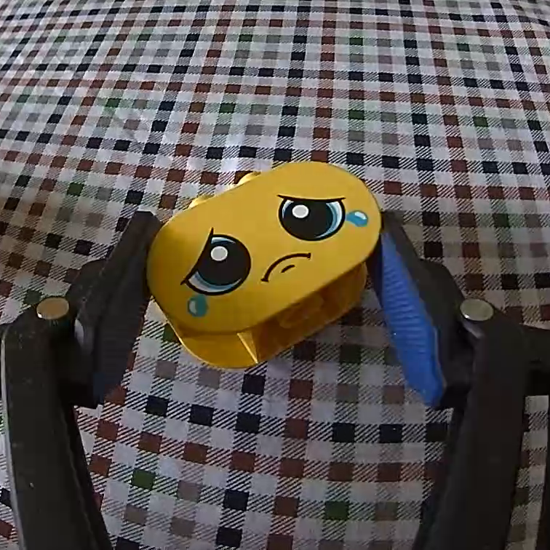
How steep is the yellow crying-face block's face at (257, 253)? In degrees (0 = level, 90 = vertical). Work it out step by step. Normal (right, down, forward): (-0.04, -0.46, -0.89)
Up: (-0.06, -0.38, -0.92)
Result: 6°
